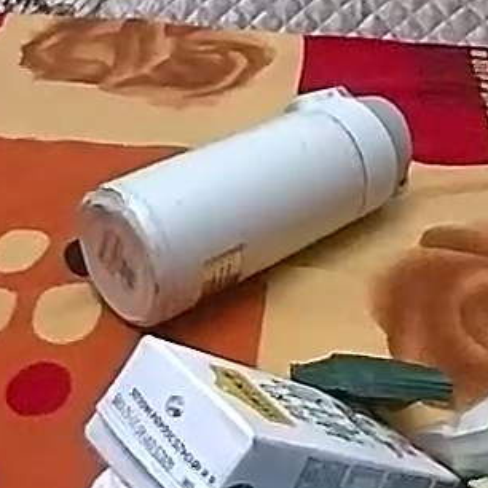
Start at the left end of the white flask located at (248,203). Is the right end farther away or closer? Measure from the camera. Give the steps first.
Ends: right (408,130); left (88,277)
Axis, left to right (right, down, forward): (0.75, -0.37, 0.56)
Result: Farther away.
